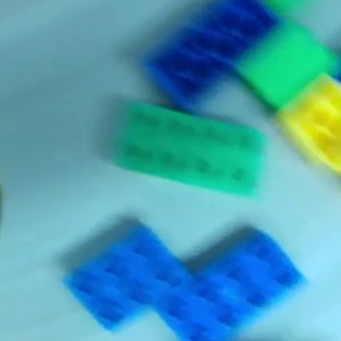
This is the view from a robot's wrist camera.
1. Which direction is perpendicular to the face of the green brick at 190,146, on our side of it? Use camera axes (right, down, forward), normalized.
x=0.02, y=-0.02, z=-1.00
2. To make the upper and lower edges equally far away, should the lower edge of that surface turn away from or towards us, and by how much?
turn it away from us by 4 degrees
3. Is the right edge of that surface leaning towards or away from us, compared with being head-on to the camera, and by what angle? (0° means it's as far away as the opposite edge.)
away by 3 degrees
